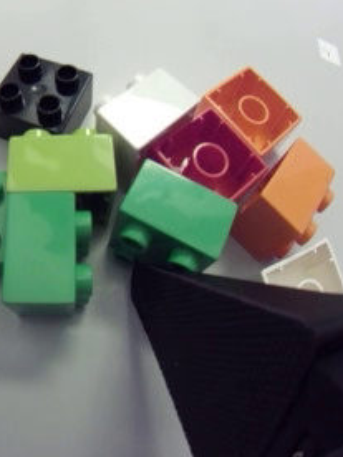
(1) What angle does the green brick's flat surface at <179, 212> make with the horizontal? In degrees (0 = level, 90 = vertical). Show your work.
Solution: Normal (right, down, forward): x=0.24, y=-0.28, z=-0.93
Up: x=0.24, y=-0.32, z=-0.91
Result: 3°
